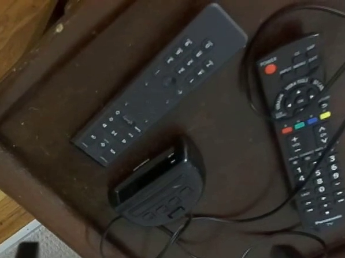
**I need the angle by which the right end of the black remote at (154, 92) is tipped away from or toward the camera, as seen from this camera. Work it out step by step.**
Ends: right (233, 19); left (84, 156)
Axis, left to right (right, down, forward): [0.74, -0.61, -0.29]
Result: toward by 16°

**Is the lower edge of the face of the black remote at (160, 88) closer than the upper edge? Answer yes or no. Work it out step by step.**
Normal (right, down, forward): [0.08, 0.50, -0.86]
Result: no

